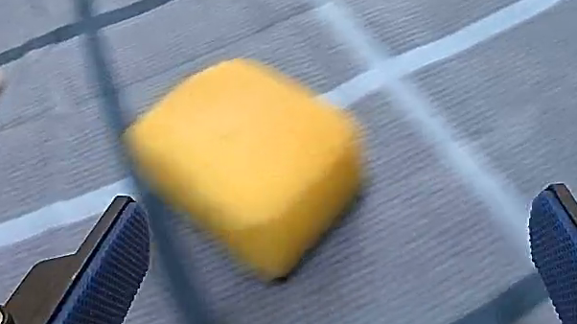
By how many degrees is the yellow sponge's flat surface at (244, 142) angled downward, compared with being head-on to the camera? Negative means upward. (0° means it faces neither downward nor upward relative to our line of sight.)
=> -39
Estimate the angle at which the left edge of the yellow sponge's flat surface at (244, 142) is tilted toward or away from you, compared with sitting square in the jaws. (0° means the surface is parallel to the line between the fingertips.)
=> 7 degrees away from me
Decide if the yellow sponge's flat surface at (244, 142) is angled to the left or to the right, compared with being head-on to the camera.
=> to the left
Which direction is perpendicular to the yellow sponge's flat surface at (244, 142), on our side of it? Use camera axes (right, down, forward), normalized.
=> [-0.16, -0.59, -0.79]
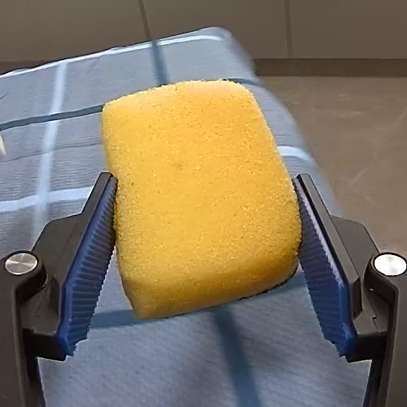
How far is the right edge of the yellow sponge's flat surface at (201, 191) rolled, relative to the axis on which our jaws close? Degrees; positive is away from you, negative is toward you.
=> -6
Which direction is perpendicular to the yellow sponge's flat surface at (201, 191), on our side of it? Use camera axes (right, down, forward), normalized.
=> [-0.10, -0.41, -0.91]
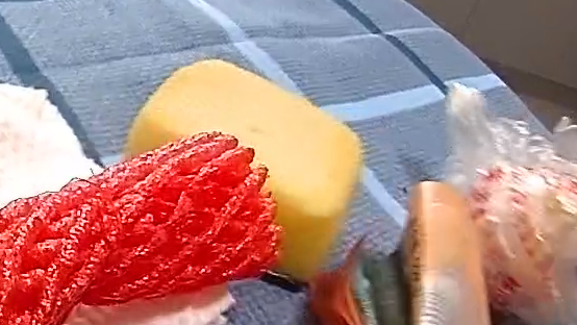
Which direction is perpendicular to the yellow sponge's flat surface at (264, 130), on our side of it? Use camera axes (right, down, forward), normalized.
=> [0.40, -0.71, -0.58]
